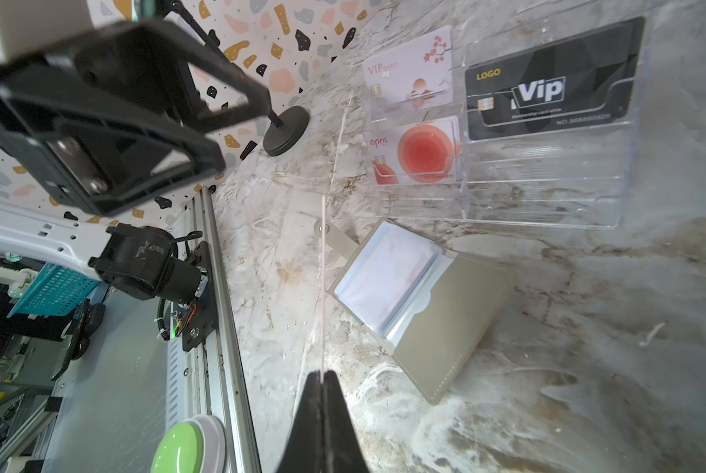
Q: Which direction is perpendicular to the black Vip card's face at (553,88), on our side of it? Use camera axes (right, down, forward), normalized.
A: (-0.51, 0.57, -0.65)
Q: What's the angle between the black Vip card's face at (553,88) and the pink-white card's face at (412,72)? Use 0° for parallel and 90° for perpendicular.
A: 8 deg
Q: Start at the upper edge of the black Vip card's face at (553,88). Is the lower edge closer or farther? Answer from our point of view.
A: farther
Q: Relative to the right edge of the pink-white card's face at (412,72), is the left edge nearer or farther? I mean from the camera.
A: farther
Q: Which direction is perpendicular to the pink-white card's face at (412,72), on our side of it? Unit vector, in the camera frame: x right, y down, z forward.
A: (-0.55, 0.45, -0.70)
